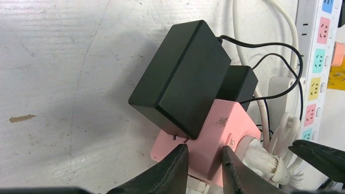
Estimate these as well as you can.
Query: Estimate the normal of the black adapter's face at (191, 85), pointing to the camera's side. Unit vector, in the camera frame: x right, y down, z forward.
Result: x=0.62, y=0.03, z=-0.78
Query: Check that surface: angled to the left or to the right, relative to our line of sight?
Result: Right.
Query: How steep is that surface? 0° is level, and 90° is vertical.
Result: 10 deg.
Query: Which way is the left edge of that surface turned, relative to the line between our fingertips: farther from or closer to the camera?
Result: Closer.
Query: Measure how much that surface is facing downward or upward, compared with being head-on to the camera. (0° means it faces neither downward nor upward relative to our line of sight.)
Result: 0 deg.
